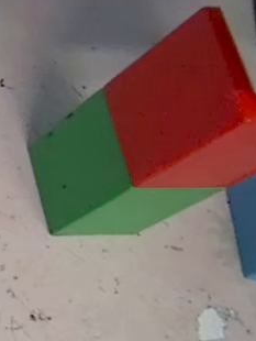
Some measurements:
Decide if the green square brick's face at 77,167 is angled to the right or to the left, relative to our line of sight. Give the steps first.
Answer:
Normal (right, down, forward): x=-0.74, y=0.04, z=-0.68
Result: left
